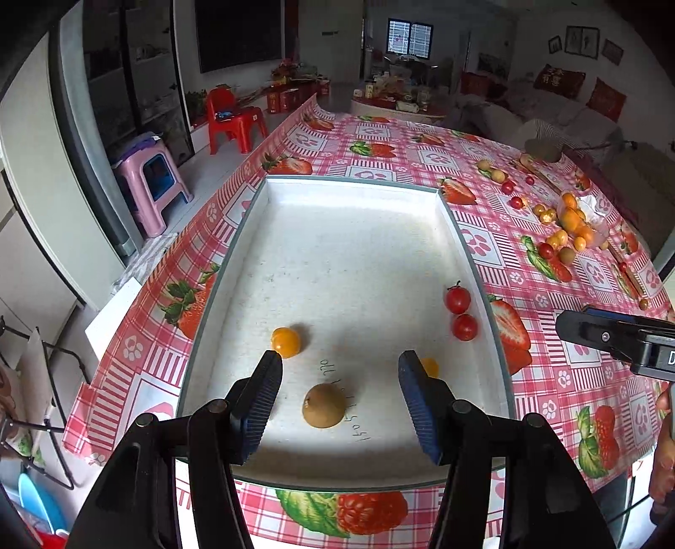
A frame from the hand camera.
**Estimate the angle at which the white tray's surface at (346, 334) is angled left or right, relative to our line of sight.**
4 degrees right

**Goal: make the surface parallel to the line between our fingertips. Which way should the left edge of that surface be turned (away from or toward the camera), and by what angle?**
turn it 2 degrees away from the camera

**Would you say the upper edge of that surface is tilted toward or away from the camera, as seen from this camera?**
away from the camera

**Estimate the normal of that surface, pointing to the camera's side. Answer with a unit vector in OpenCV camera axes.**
[0.04, -0.66, -0.75]

